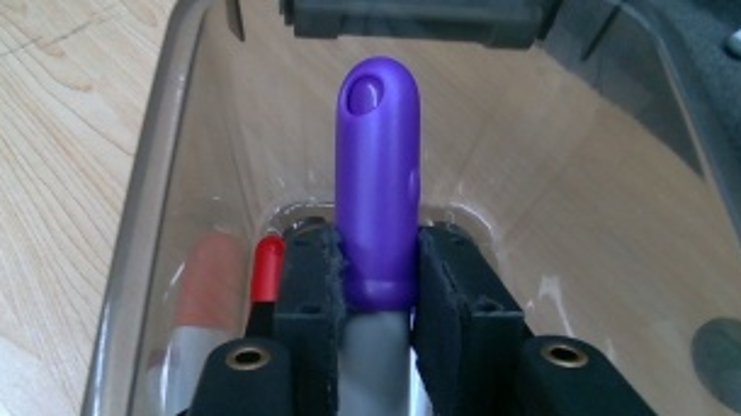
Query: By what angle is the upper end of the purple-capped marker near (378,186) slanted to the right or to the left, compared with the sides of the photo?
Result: 0°
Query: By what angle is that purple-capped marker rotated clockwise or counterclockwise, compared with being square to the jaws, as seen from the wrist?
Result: 0°
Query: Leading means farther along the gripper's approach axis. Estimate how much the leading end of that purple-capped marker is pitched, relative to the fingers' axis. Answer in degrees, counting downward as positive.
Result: -69
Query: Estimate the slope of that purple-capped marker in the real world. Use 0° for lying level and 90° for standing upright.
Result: 23°
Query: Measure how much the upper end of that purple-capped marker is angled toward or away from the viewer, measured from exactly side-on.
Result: away from the viewer by 9°
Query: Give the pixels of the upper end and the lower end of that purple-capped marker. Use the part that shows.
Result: (378,57) and (377,310)
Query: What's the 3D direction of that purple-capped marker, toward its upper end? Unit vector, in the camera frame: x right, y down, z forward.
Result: [0.01, -0.99, 0.11]
